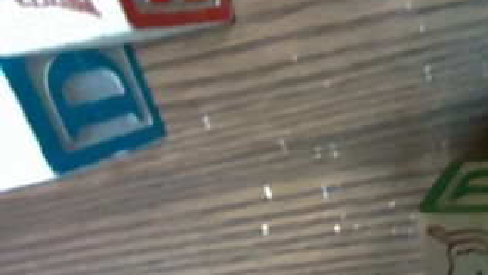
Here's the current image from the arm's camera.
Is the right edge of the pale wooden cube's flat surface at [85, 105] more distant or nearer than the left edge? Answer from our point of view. More distant
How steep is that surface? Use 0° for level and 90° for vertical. 89°
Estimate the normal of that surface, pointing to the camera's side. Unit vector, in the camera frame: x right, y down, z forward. (0.78, -0.17, -0.61)
